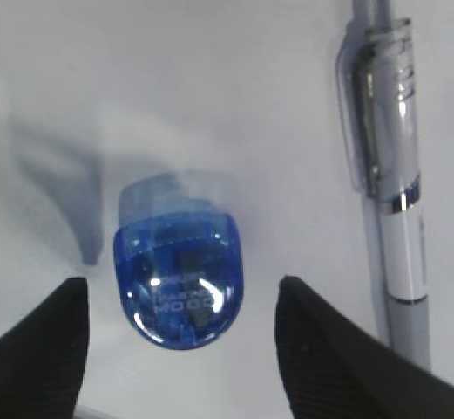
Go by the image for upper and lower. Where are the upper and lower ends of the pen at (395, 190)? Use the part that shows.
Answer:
(375, 18) and (416, 368)
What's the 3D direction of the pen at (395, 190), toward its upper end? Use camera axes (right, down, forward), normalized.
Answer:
[-0.24, -0.88, -0.42]
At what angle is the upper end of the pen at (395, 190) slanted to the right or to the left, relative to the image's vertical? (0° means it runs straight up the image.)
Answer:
7 degrees left
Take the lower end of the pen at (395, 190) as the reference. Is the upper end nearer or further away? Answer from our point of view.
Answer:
Nearer
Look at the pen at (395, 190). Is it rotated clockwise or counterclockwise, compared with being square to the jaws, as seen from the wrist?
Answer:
CCW
